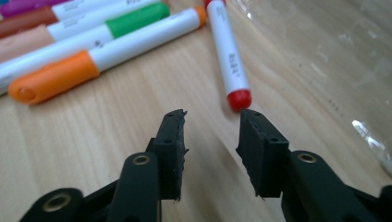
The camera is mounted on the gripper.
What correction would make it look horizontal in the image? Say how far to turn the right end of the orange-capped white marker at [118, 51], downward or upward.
Turn it downward by 23°.

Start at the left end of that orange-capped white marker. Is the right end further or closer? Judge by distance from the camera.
Further.

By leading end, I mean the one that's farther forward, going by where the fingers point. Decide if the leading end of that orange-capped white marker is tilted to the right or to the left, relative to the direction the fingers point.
To the right.

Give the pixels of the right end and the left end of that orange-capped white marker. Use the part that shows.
[206, 13] and [12, 97]

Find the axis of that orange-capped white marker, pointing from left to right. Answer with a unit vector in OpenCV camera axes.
x=0.80, y=-0.50, z=0.33

